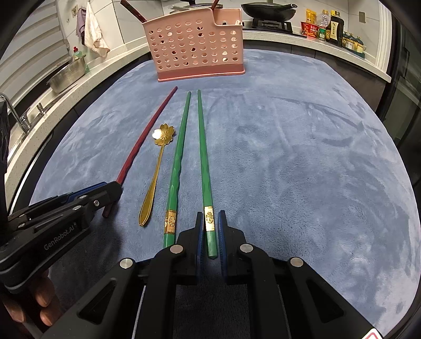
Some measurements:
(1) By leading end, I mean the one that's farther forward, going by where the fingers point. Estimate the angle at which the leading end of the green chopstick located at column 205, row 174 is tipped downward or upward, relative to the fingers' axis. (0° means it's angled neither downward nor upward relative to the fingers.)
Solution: Upward by 40 degrees.
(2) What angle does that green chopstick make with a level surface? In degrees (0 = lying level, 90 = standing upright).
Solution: 1 degree.
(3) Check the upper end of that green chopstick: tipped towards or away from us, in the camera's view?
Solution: Away from us.
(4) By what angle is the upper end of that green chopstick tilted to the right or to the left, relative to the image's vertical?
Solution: To the left by 5 degrees.
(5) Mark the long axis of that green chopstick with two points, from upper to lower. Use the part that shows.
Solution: column 199, row 90 and column 212, row 258
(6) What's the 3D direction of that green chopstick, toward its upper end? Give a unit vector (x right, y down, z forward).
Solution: (-0.08, -0.79, 0.61)
